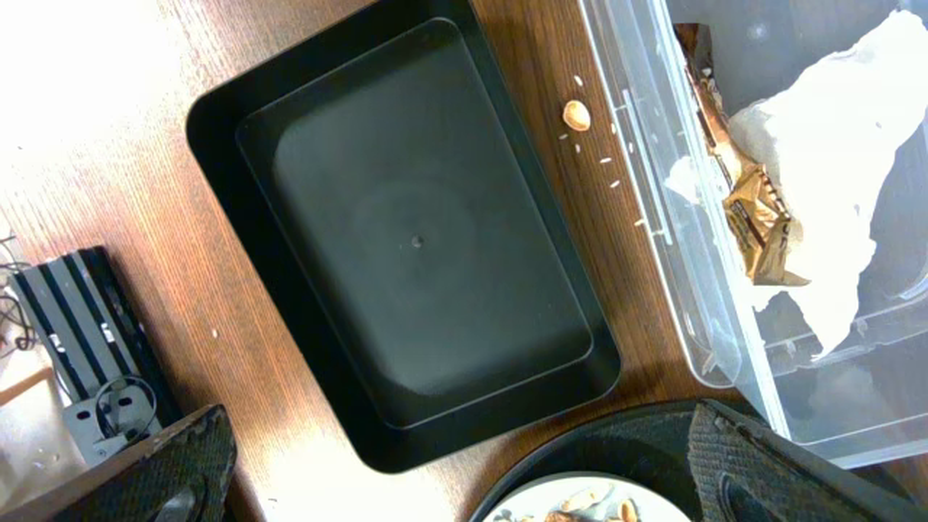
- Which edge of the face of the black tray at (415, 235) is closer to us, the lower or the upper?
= The upper edge.
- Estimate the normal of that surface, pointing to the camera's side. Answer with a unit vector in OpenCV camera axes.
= x=-0.05, y=0.20, z=-0.98
